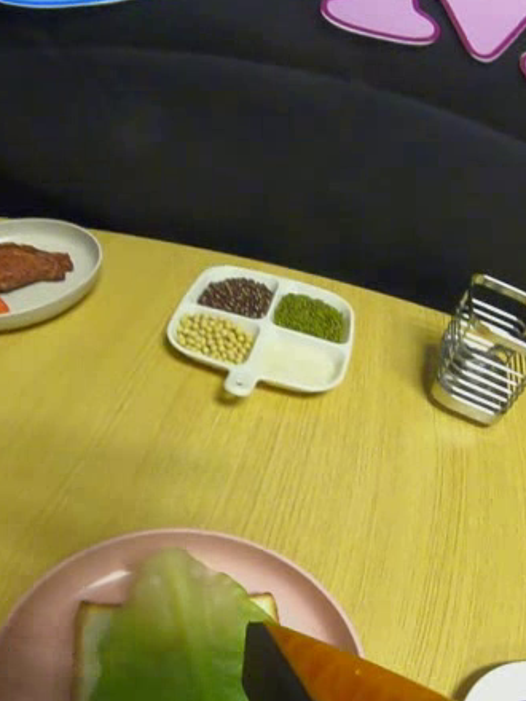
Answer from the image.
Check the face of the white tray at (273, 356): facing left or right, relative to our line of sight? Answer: Right
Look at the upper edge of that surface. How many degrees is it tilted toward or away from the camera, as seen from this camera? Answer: 50 degrees away
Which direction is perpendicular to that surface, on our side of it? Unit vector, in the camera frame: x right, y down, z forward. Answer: x=0.19, y=-0.75, z=-0.63
